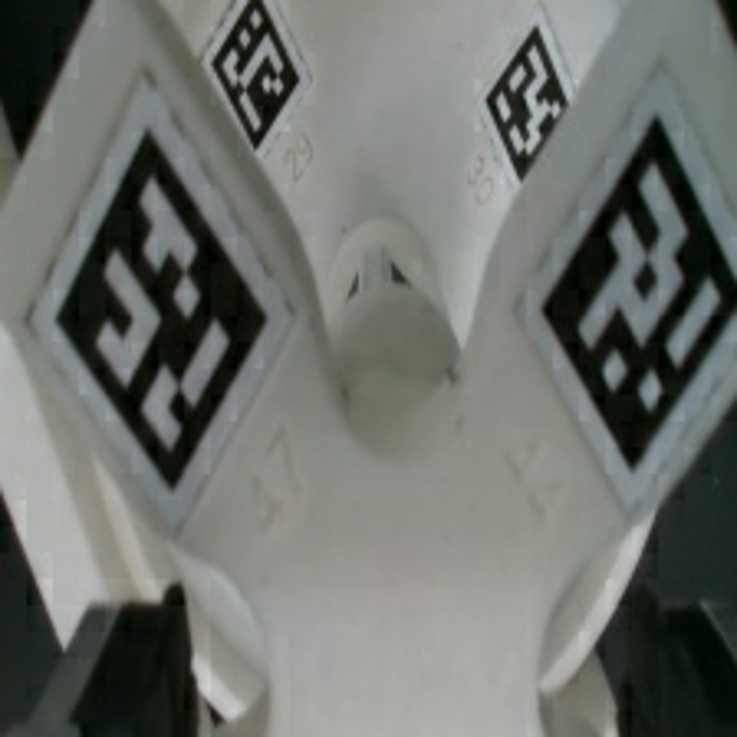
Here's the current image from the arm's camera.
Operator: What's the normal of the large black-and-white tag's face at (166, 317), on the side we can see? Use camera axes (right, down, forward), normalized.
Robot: (-0.02, 0.34, -0.94)
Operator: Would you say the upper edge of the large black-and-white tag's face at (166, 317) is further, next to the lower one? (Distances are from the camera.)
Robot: No.
